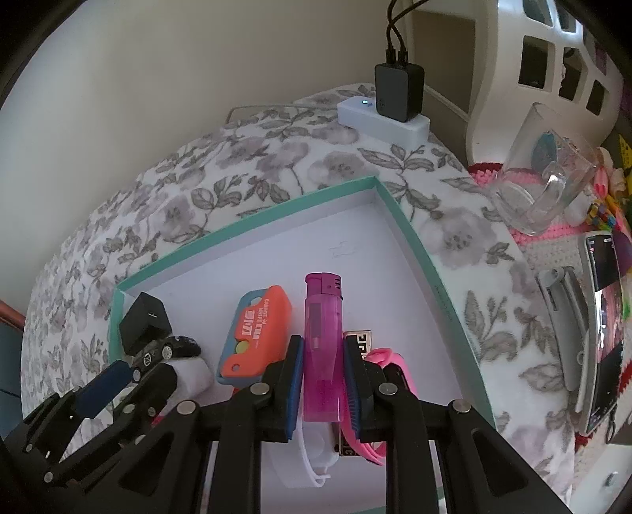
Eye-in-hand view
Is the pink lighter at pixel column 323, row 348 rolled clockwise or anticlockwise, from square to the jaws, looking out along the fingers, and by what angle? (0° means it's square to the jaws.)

Anticlockwise by 2 degrees.

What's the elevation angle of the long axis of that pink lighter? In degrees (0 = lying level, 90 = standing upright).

1 degree.

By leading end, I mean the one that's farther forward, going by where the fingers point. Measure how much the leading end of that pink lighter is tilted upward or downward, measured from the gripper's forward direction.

Up by 49 degrees.

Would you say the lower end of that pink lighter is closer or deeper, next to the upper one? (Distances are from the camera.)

Closer.

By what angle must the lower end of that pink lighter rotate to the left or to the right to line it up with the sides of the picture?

Turn it left by 1 degree.

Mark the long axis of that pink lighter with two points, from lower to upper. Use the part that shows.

column 325, row 423 and column 321, row 272

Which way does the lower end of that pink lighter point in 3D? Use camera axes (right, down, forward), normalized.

[0.01, 0.85, -0.53]

